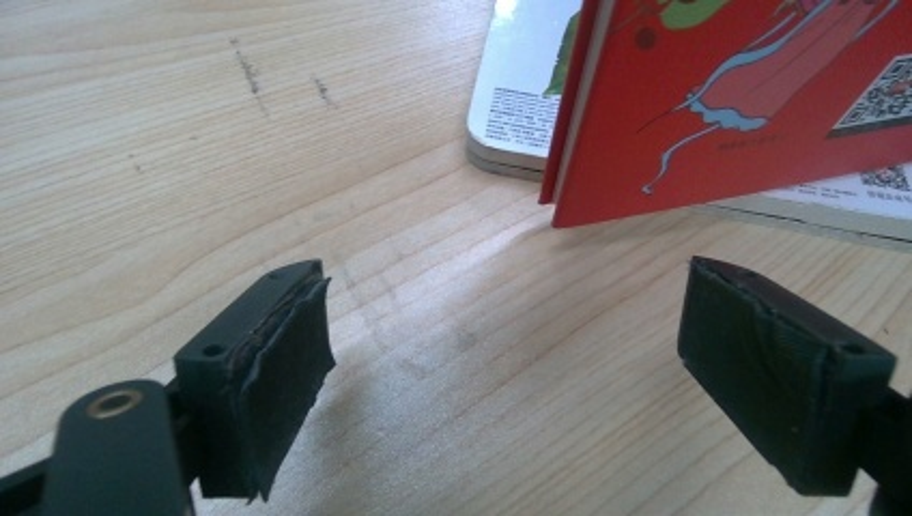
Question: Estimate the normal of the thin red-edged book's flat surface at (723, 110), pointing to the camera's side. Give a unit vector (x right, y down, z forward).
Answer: [0.23, 0.77, -0.59]

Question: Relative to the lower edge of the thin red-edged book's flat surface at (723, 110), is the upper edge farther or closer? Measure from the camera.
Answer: Closer.

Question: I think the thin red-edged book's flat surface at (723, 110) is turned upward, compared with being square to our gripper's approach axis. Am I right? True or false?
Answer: False.

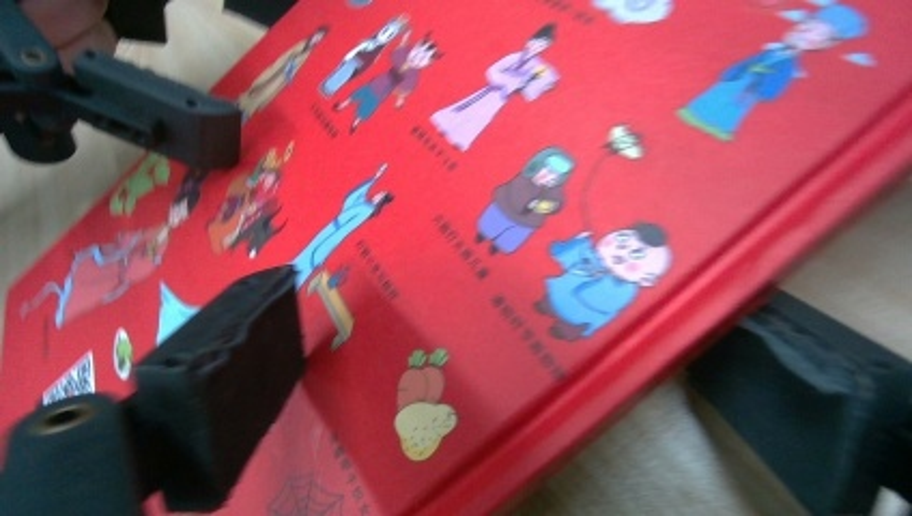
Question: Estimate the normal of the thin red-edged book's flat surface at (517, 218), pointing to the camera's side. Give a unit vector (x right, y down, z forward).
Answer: [-0.43, -0.41, -0.81]

